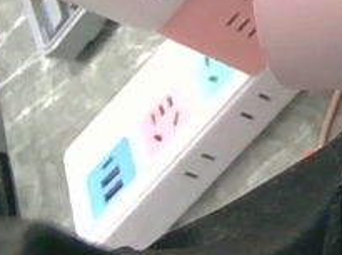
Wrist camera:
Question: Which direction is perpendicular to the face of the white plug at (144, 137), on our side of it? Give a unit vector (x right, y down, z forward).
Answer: x=-0.77, y=-0.34, z=-0.54

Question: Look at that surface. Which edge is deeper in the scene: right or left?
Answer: Left

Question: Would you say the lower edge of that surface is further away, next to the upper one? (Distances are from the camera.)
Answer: No

